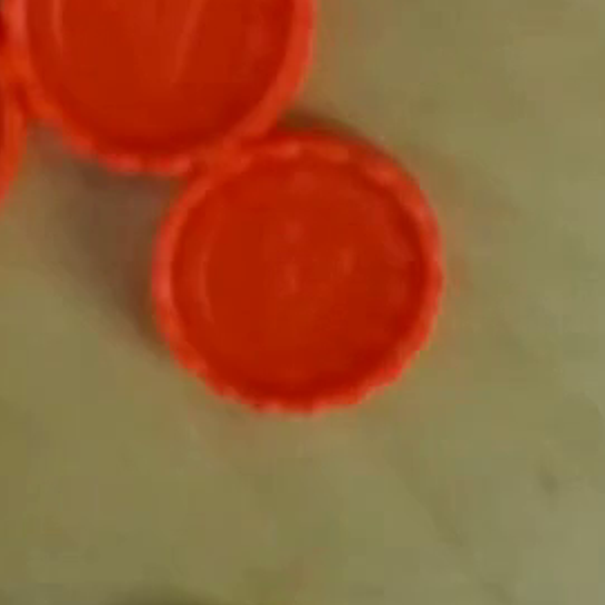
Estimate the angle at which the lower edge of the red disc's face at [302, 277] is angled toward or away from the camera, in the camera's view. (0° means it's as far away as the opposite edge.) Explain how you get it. Normal (right, down, forward): x=-0.03, y=0.37, z=-0.93
Result: 21° away from the camera.
